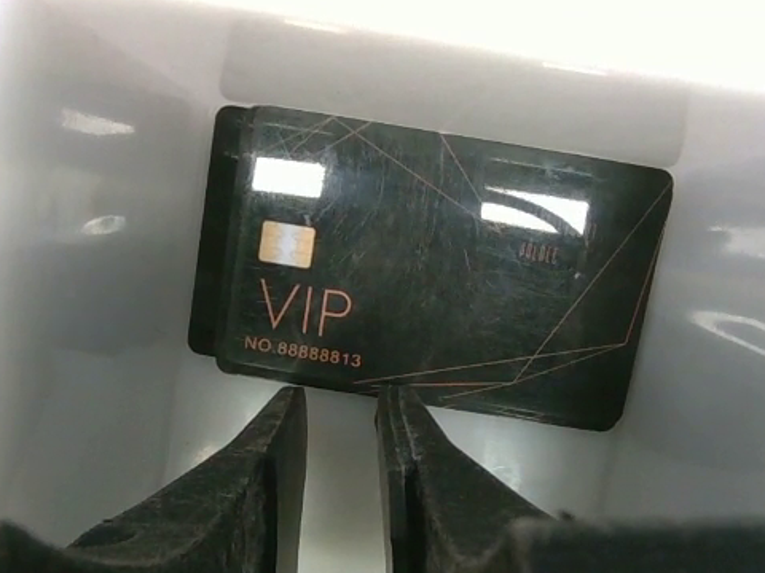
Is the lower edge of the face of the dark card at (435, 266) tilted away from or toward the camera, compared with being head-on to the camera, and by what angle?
Away by 6°.
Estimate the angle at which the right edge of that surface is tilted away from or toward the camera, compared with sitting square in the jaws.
Toward by 3°.
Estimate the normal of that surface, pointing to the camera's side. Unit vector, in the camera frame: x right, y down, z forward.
x=-0.03, y=0.13, z=-0.99
